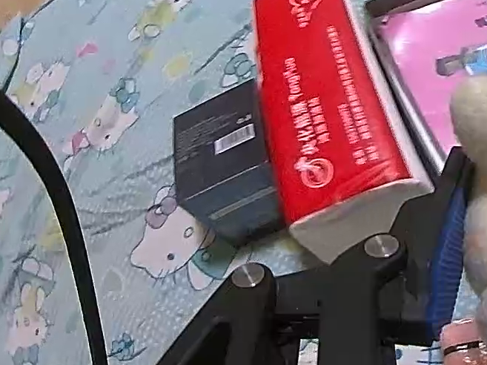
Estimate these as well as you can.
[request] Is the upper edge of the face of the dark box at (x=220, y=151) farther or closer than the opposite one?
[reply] farther
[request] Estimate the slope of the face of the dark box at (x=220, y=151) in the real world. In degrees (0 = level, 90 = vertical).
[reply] 6°
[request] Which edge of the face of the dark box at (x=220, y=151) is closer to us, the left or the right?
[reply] right
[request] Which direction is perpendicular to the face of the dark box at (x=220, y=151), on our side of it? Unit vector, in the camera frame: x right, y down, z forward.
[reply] (-0.51, -0.44, -0.74)
